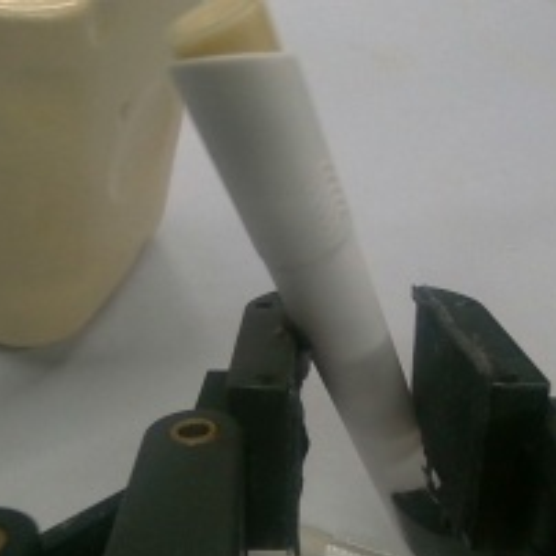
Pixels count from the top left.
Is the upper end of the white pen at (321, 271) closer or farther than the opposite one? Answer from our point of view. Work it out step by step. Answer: Ends: upper (227, 39); lower (409, 490)
Axis, lower to upper (right, down, forward): [-0.37, -0.83, -0.41]
Result: Closer.
